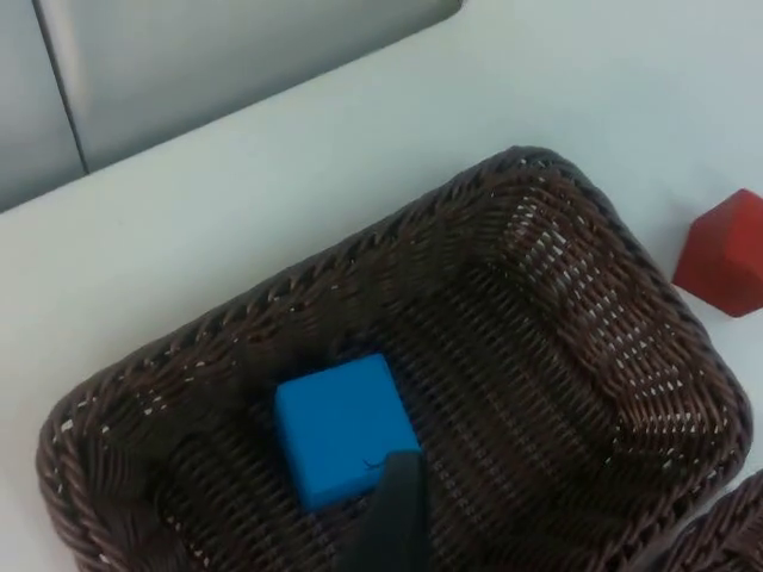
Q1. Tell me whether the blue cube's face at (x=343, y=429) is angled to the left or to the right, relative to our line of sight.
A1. Right

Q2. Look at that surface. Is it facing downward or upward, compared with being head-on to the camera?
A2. Up

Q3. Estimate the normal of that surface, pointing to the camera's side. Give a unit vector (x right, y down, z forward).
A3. x=0.19, y=-0.36, z=-0.91

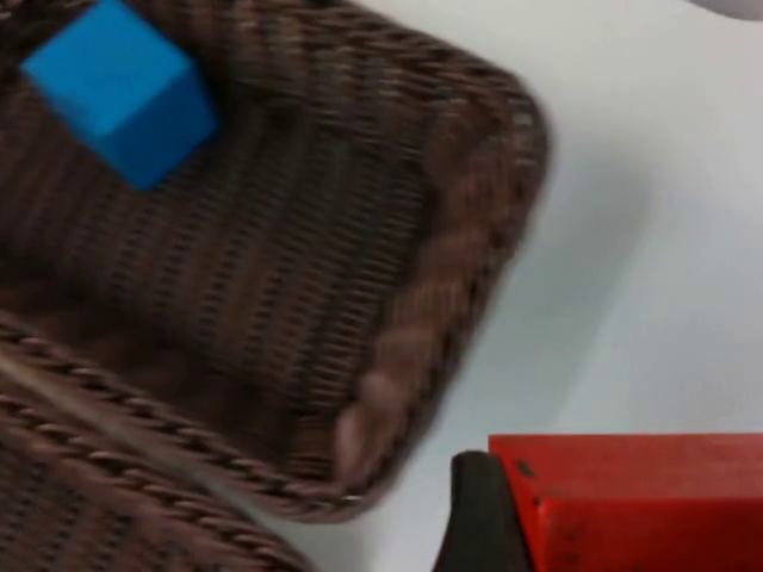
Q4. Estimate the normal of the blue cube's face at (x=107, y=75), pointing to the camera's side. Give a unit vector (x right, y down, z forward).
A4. x=-0.01, y=-0.29, z=-0.96

